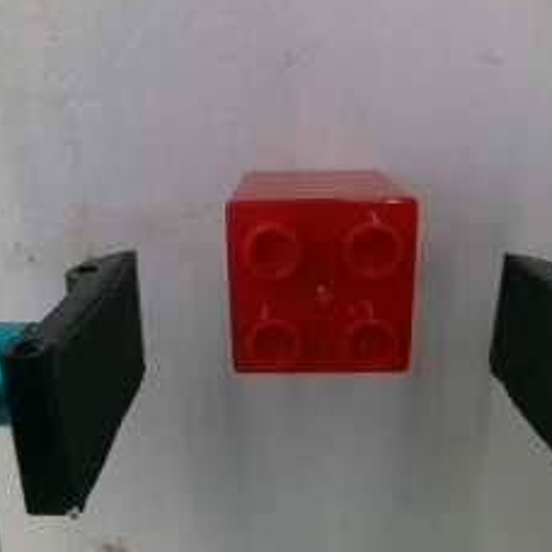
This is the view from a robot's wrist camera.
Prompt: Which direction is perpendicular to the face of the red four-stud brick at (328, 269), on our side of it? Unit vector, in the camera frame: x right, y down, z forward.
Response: [-0.02, 0.26, -0.97]

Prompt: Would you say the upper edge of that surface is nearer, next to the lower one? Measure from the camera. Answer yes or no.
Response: yes

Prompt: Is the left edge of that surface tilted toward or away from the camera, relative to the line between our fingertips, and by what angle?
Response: 2 degrees away from the camera

